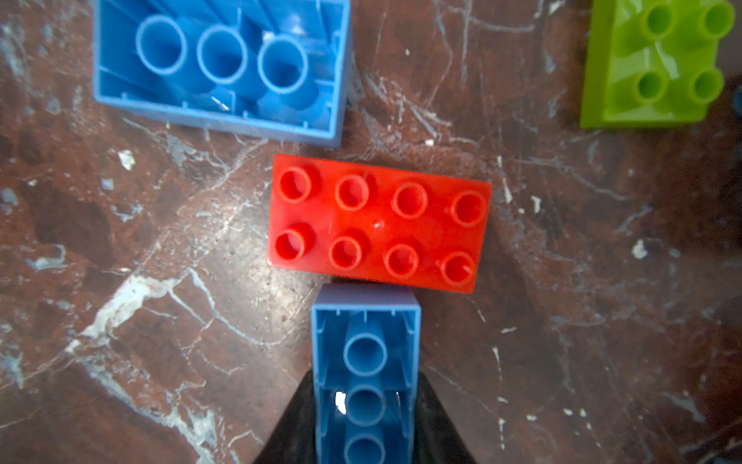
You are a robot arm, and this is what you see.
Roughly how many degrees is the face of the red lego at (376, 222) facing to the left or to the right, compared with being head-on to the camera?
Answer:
To the right by 3 deg.
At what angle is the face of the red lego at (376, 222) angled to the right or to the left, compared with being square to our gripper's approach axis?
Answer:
To the left by 1 deg.
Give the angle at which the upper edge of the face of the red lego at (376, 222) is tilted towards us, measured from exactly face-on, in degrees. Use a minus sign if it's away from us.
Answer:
5
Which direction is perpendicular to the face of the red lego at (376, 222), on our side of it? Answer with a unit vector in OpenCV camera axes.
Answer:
[0.03, 0.13, -0.99]
